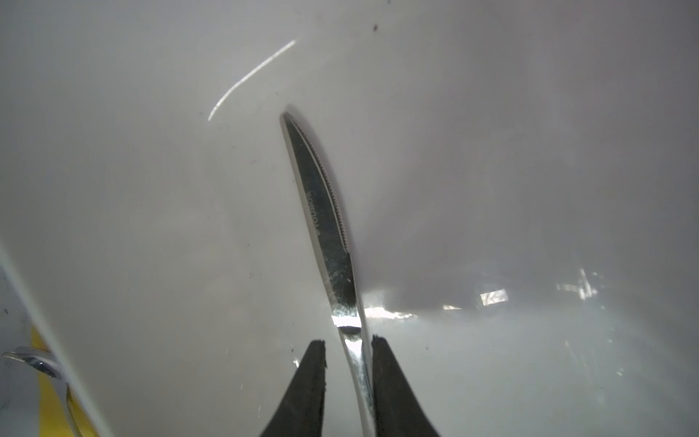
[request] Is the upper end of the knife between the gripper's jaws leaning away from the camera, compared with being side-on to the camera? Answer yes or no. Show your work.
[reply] Ends: upper (293, 109); lower (377, 433)
Axis, lower to upper (right, down, forward): (-0.25, -0.95, -0.17)
Result: no
